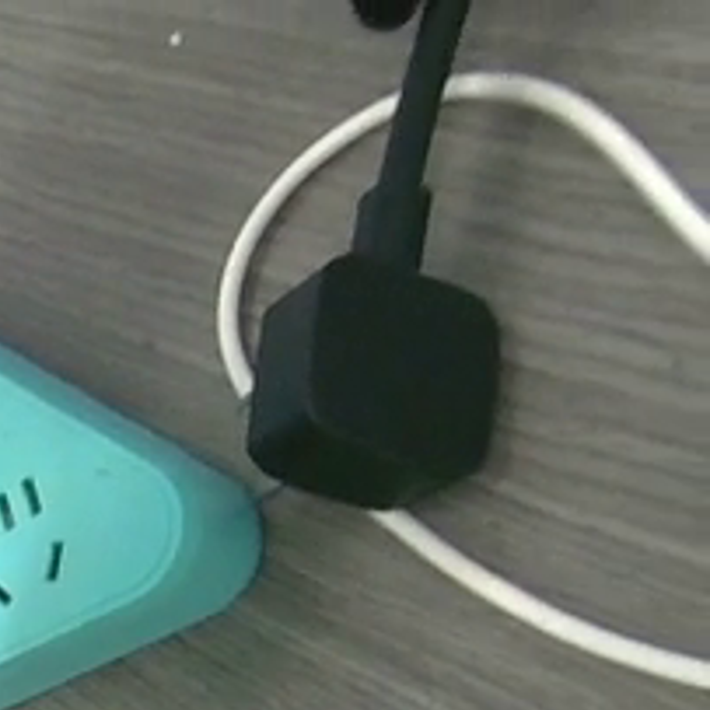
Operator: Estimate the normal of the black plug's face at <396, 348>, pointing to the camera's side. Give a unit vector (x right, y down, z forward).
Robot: (0.49, -0.45, -0.75)
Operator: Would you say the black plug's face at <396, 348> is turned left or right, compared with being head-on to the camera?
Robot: right
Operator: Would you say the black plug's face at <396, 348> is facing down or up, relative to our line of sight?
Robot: up
